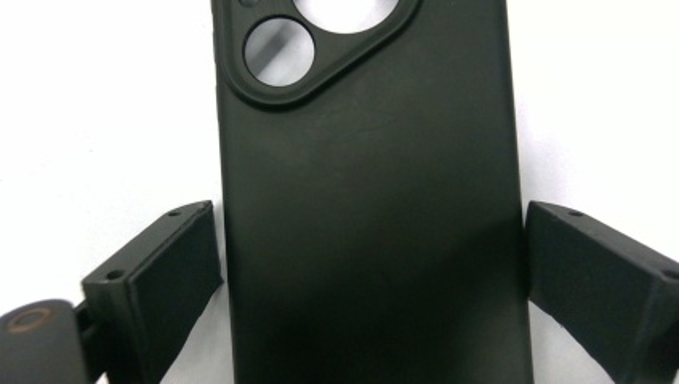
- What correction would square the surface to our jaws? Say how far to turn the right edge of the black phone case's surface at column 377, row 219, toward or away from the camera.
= 0 degrees.
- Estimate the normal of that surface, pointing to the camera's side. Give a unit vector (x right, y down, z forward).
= (0.00, 0.01, -1.00)
